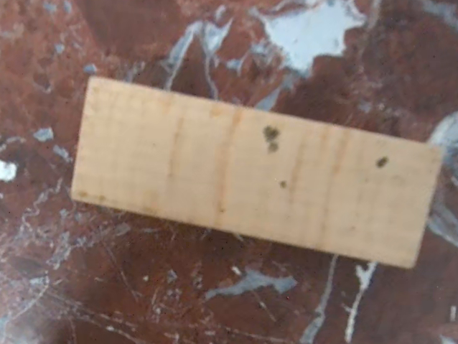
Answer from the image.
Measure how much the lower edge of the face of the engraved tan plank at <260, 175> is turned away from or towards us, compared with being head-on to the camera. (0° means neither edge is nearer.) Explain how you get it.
Normal (right, down, forward): x=0.12, y=0.04, z=-0.99
Result: away from us by 3 deg
